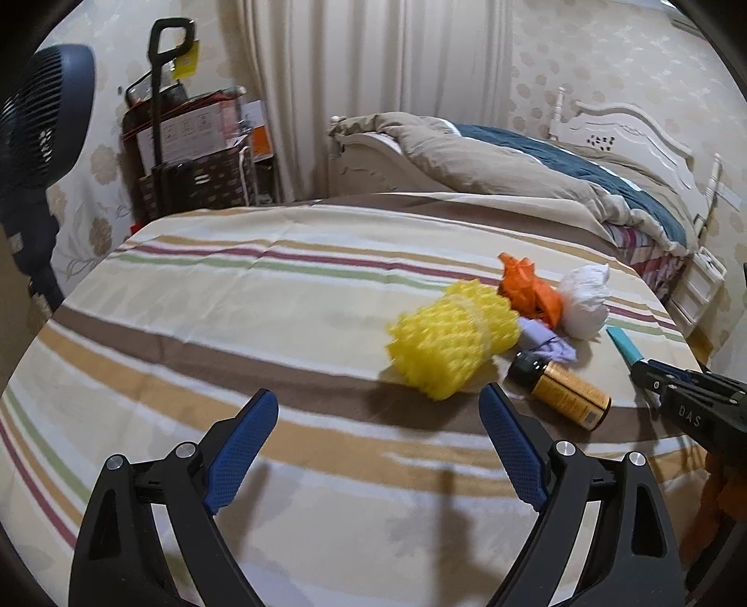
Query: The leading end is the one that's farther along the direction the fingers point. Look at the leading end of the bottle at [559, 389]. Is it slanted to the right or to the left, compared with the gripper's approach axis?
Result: to the left
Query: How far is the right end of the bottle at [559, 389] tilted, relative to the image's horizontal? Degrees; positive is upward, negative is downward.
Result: -33
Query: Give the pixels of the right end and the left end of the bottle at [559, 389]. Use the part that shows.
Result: [604, 418] and [513, 360]
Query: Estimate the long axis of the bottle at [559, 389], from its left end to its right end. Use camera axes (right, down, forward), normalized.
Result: x=0.62, y=0.41, z=-0.67
